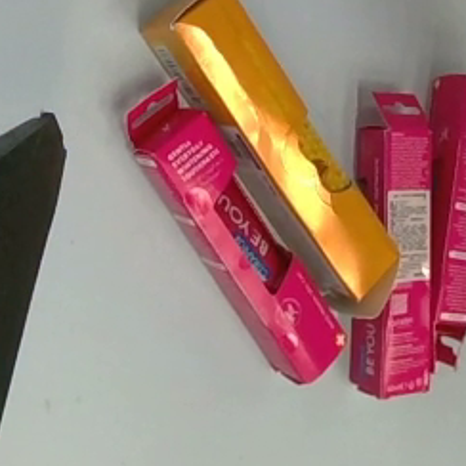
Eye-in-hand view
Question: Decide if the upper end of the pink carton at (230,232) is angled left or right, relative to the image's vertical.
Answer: Left.

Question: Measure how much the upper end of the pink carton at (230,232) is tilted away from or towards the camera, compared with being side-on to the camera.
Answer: Towards the camera by 23°.

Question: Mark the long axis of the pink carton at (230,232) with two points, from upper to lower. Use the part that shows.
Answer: (147,97) and (318,375)

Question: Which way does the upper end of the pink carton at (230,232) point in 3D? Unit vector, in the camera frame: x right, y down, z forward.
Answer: x=-0.49, y=-0.78, z=-0.38

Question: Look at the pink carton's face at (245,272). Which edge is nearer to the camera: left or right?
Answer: The left edge.

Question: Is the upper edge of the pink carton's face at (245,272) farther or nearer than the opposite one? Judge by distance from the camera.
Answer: Nearer.

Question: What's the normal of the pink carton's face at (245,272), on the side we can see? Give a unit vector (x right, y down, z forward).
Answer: x=0.45, y=0.13, z=-0.88

